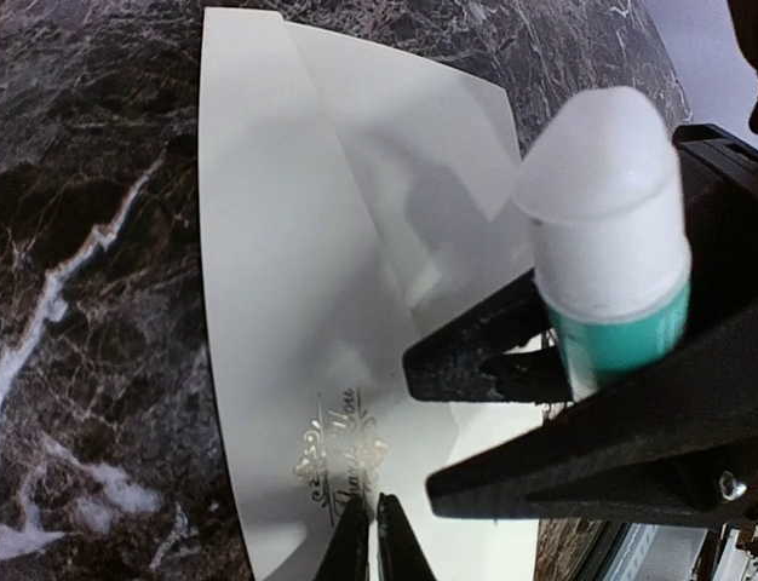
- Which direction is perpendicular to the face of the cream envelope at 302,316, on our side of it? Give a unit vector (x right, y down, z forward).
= (0.57, -0.05, -0.82)
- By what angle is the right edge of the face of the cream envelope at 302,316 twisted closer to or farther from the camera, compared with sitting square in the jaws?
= Farther from the camera by 34°.
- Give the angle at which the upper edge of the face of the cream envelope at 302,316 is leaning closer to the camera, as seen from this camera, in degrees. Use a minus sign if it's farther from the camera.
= 0
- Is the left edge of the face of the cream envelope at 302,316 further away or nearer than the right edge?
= Nearer.
